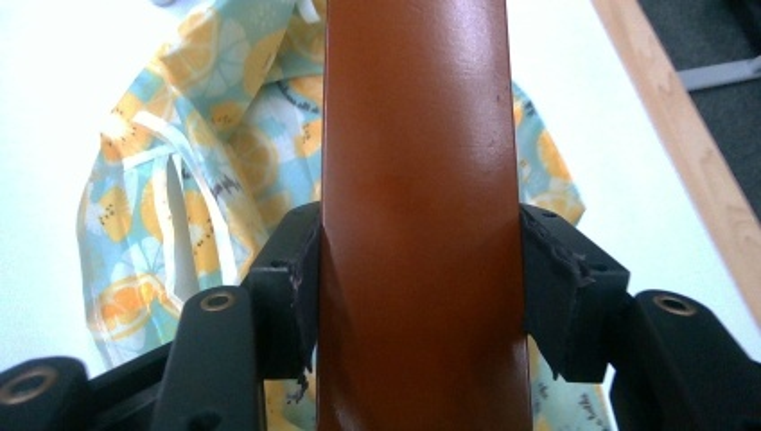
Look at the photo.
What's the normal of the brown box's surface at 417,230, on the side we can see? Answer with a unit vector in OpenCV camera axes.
x=0.03, y=-0.17, z=-0.99
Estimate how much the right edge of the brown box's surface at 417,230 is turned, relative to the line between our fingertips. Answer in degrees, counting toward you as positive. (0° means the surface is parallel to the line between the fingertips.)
-1
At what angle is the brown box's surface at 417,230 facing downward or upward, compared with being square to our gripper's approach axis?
27° up.
